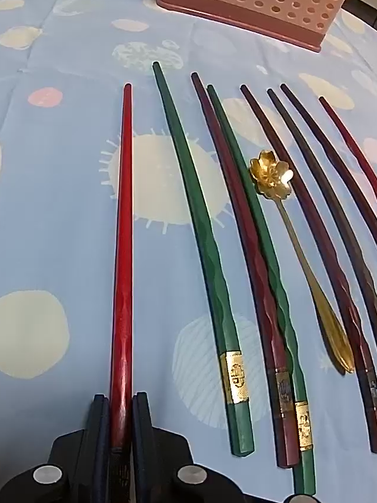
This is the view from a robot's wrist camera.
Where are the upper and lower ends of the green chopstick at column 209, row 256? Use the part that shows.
column 153, row 62 and column 244, row 456

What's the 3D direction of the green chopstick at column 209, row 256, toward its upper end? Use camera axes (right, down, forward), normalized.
x=-0.17, y=-0.86, z=0.48

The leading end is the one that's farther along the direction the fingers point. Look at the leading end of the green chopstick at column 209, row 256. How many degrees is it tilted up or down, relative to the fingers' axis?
53° up

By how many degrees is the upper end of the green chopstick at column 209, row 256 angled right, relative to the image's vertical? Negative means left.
-13

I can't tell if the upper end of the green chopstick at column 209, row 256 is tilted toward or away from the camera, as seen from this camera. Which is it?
Away

